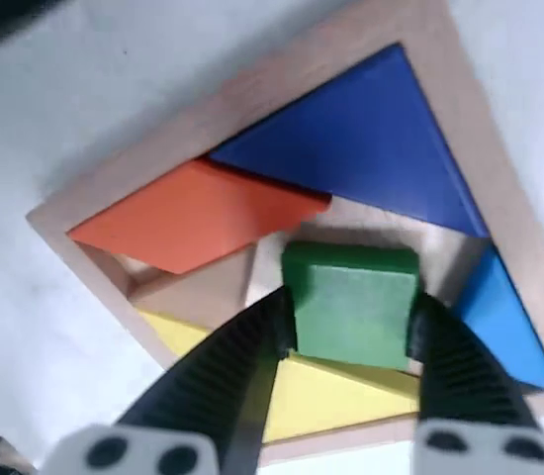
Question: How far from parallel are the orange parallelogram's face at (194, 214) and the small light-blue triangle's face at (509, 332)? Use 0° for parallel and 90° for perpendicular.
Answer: 5 deg

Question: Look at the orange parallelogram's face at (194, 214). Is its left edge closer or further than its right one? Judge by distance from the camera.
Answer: Further

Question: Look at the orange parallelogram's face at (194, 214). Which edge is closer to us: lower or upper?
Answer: The upper edge

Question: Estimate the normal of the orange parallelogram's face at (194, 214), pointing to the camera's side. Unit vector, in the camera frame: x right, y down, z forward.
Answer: x=-0.26, y=0.61, z=-0.74

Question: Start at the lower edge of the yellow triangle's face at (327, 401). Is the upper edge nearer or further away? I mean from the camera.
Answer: Nearer

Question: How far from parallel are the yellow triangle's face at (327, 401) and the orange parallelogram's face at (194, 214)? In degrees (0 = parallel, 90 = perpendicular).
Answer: 3 deg

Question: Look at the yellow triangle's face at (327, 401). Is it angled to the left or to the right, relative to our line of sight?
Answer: To the left

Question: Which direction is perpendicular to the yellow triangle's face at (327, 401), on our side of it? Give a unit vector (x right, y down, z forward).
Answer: x=-0.31, y=0.58, z=-0.75

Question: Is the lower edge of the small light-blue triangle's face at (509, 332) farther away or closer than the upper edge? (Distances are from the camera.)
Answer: Farther away

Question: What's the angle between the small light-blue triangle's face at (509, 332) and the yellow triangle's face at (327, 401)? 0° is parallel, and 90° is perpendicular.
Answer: 2 deg

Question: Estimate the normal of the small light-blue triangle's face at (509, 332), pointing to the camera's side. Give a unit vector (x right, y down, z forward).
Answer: x=-0.34, y=0.57, z=-0.75

